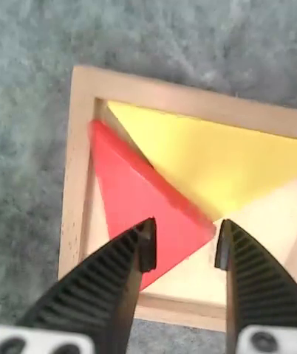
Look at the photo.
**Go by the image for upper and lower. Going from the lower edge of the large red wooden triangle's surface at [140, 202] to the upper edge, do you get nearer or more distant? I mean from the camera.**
nearer

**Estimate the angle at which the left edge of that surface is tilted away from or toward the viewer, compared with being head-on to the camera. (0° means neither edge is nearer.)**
away from the viewer by 20 degrees

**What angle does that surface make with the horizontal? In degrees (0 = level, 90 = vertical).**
9 degrees

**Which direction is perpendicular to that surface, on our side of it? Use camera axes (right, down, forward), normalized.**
(-0.28, 0.44, -0.85)

